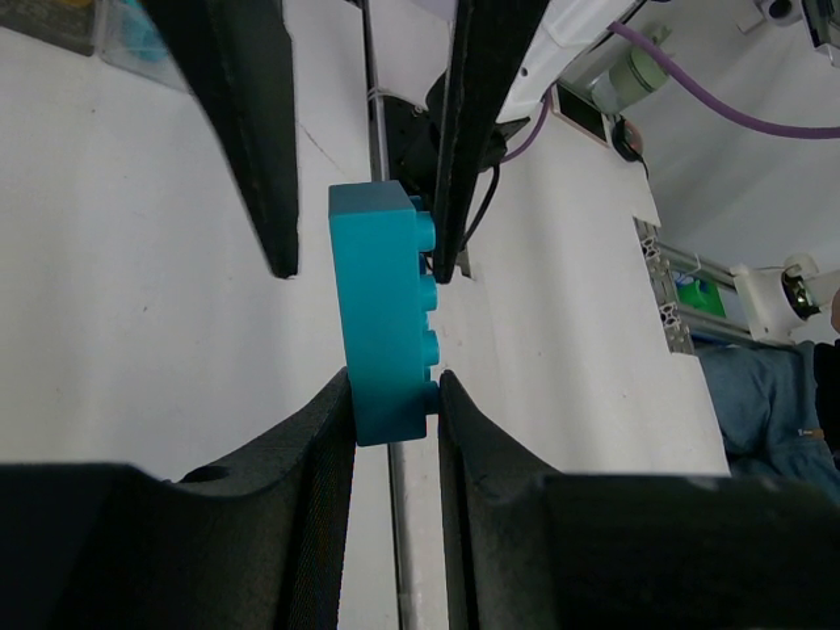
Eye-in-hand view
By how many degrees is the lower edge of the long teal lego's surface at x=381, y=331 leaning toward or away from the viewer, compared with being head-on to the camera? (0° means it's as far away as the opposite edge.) 27° away
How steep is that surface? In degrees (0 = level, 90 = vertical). 53°
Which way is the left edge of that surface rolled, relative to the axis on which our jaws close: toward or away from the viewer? Toward
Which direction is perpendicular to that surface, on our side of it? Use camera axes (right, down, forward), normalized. [0.14, 0.43, -0.89]
